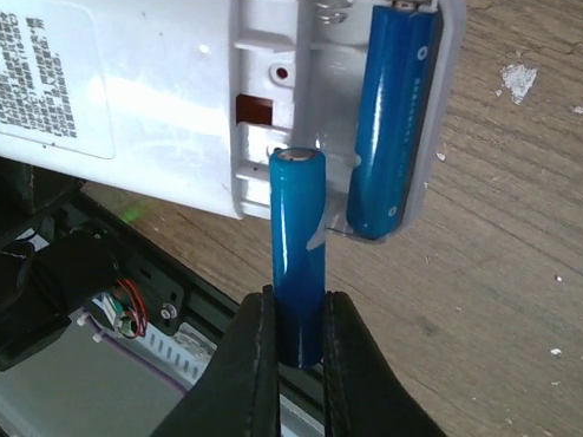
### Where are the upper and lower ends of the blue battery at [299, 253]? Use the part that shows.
[297, 148] and [300, 367]

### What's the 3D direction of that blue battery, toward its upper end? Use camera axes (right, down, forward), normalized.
[-0.02, -0.92, -0.40]

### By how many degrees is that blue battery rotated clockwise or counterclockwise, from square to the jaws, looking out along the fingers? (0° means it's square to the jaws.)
0°.

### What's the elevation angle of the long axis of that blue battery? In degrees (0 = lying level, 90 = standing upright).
3°.

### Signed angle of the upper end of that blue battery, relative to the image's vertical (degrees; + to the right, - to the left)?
-1

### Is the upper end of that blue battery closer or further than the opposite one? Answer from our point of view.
Closer.

